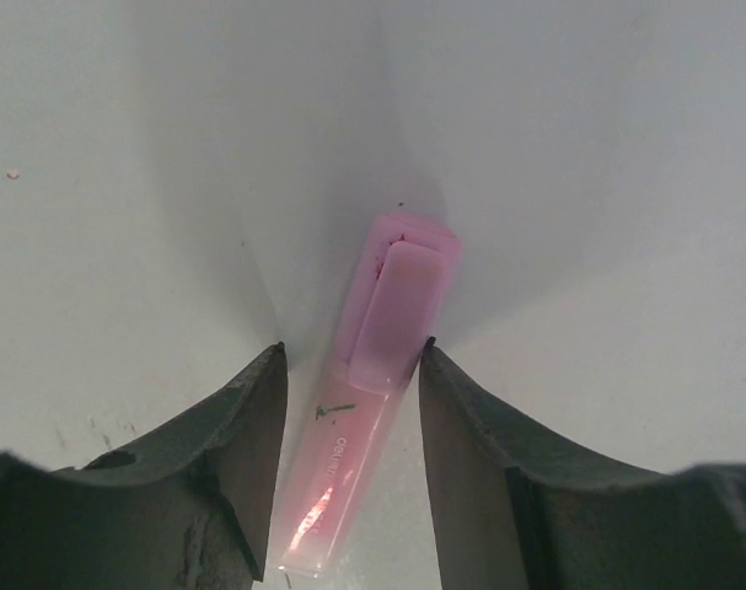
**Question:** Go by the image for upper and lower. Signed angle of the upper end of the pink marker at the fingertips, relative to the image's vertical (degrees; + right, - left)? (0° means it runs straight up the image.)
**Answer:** 20

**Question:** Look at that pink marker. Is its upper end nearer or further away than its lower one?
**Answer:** Nearer.

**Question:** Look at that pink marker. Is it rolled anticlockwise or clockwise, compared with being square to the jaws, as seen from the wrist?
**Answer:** Clockwise.

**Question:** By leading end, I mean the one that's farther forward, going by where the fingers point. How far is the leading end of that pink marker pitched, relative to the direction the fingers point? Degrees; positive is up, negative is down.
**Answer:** 60

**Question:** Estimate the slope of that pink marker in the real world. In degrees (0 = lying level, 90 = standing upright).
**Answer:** 1 degree.

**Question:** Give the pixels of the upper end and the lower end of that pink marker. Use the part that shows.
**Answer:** (422,217) and (295,575)

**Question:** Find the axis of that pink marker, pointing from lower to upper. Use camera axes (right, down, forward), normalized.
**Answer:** [0.30, -0.89, -0.33]

